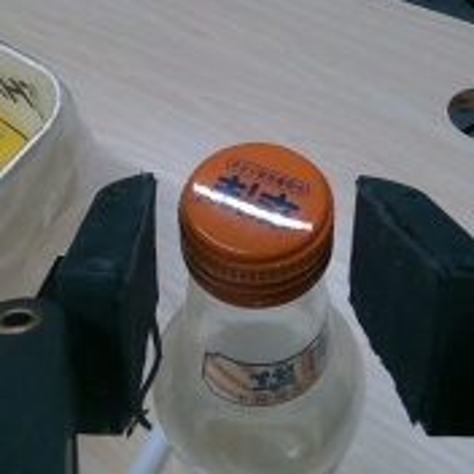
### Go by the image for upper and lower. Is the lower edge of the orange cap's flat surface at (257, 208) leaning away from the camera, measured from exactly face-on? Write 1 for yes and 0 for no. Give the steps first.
Normal (right, down, forward): (0.02, -0.56, -0.83)
Result: 0

